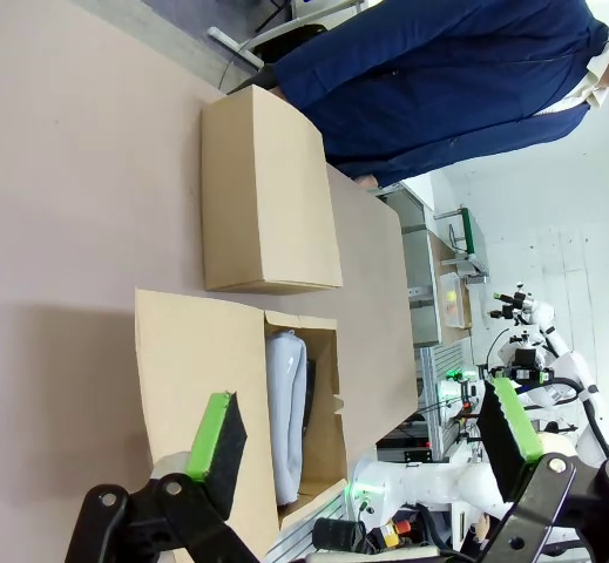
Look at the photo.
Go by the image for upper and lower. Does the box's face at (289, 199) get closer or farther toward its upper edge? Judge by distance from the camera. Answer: farther
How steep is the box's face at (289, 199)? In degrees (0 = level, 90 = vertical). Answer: 2°
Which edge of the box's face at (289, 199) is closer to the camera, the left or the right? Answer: the left edge
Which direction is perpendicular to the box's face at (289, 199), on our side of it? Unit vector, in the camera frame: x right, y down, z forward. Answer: (0.83, -0.14, -0.54)
